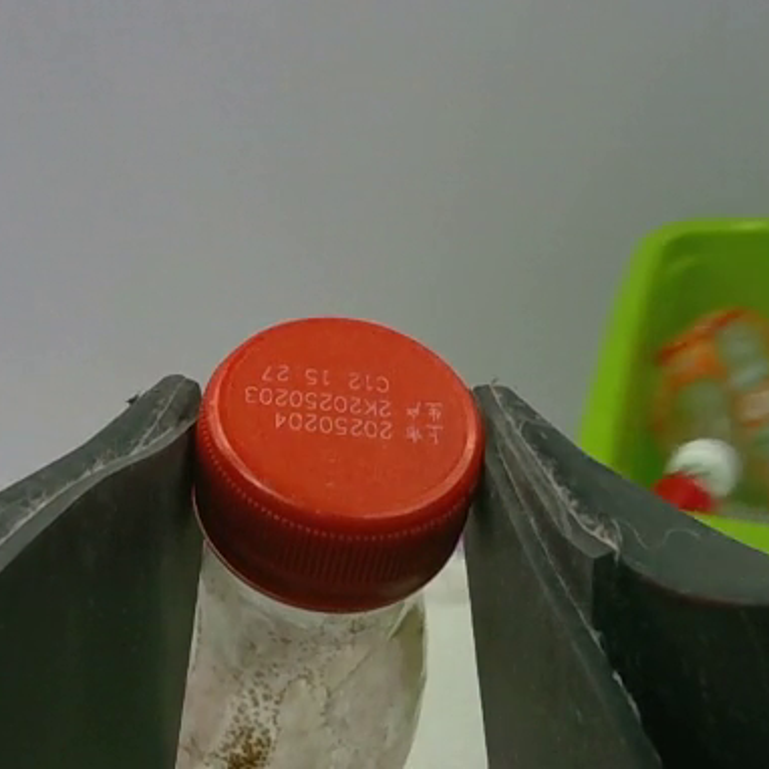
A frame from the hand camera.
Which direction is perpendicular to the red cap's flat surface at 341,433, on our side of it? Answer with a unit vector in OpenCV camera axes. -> (0.15, -0.66, -0.74)
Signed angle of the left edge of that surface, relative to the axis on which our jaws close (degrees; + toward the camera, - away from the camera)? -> 7
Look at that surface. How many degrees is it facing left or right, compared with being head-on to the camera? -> 8° right
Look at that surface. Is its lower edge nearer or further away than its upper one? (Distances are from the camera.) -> nearer
